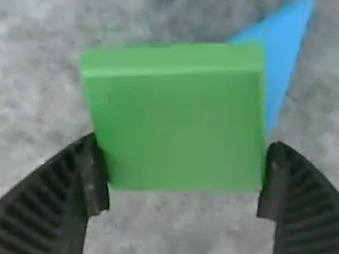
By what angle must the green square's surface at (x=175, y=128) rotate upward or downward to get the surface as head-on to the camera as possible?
Turn it upward by 42°.

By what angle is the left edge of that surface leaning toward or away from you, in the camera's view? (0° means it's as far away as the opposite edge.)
Away from me by 6°.

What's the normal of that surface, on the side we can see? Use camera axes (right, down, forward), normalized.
x=-0.09, y=0.67, z=-0.74

